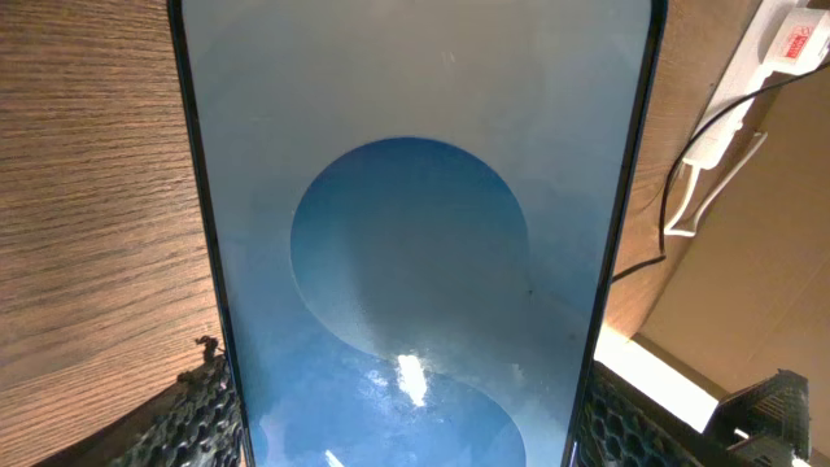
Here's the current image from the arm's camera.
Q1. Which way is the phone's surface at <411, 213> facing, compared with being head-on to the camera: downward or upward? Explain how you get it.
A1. Normal (right, down, forward): [-0.02, 0.30, -0.96]
Result: downward

